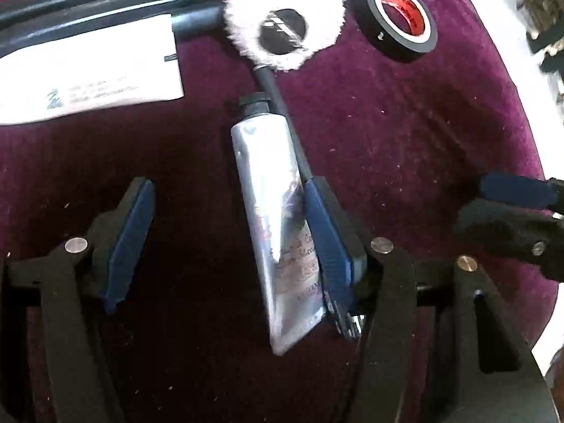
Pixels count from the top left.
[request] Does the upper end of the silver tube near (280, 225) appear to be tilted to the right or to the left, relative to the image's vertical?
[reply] To the left.
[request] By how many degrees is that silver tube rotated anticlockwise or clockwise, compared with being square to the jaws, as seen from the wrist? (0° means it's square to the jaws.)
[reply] Anticlockwise by 12°.
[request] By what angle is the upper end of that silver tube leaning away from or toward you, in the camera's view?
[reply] Toward me by 6°.
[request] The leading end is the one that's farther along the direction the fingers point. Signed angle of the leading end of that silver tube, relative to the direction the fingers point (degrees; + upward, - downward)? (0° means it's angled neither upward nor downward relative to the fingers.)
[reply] 56
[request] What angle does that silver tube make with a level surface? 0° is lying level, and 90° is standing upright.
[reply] 1°.
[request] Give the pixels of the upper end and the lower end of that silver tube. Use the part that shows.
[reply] (253, 96) and (302, 352)
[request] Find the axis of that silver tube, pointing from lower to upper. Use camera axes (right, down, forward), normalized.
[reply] (-0.20, -0.98, -0.04)
